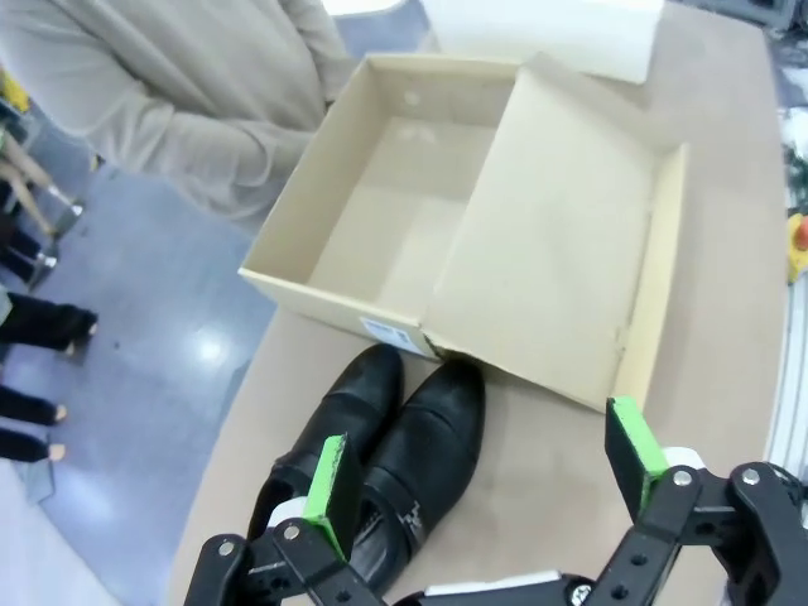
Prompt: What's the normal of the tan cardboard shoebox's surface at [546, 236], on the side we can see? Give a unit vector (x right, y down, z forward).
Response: x=0.28, y=-0.15, z=-0.95

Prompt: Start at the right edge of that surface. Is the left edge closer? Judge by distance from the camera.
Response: yes

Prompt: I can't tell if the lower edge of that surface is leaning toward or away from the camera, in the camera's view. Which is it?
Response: toward

